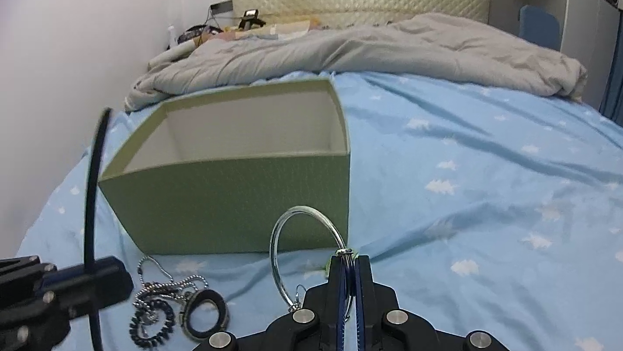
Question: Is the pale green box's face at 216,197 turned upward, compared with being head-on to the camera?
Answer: no

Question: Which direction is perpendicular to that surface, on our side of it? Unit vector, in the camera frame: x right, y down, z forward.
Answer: [0.01, 0.56, -0.83]

